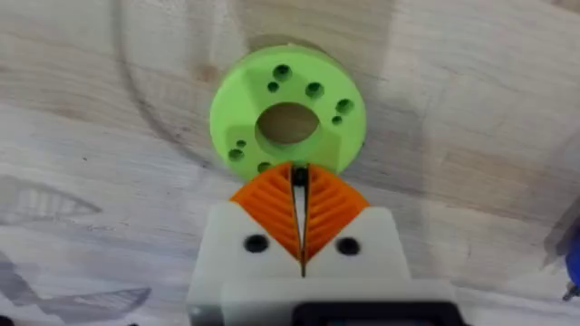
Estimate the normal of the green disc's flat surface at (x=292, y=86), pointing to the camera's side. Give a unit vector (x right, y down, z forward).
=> (0.01, 0.57, -0.82)
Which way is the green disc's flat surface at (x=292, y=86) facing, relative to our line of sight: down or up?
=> Down.
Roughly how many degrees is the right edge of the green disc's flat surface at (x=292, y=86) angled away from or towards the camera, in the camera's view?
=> 1 deg away from the camera.
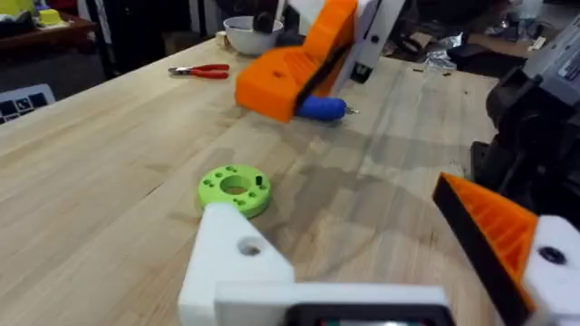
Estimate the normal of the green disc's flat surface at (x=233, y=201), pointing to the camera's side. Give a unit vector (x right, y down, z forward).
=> (0.07, -0.81, -0.59)
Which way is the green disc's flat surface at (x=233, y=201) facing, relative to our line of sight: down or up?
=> Up.
